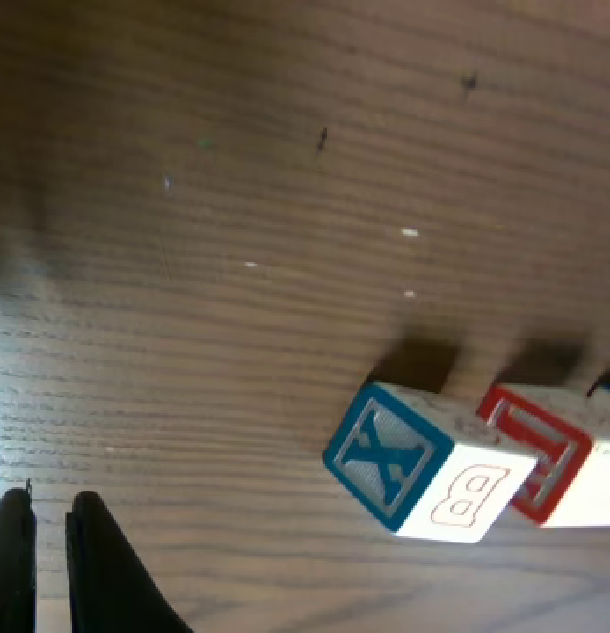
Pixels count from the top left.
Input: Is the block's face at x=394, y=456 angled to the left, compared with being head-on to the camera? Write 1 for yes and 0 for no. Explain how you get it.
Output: Normal (right, down, forward): x=-0.72, y=-0.20, z=-0.66
Result: 1
